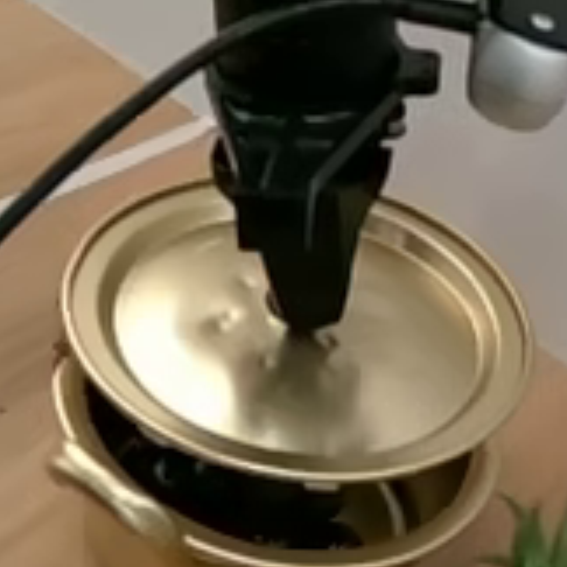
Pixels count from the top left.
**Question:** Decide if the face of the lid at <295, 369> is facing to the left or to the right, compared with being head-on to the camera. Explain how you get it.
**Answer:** Normal (right, down, forward): x=0.21, y=-0.75, z=-0.63
Result: To the right.

